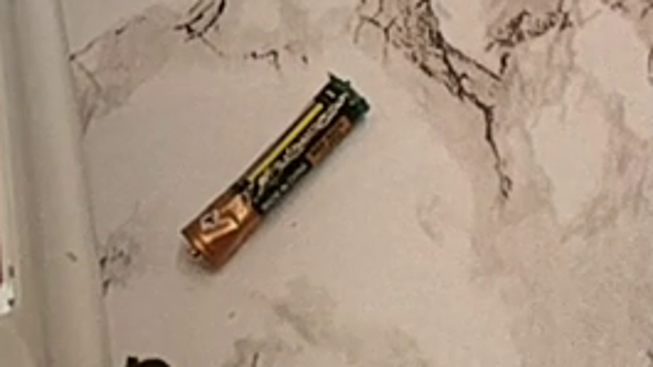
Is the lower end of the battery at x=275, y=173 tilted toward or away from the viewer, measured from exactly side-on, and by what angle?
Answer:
toward by 8 degrees
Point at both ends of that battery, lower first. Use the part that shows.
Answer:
x=195, y=256 and x=351, y=87
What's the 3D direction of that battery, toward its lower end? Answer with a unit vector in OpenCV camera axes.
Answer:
[-0.67, 0.72, -0.17]
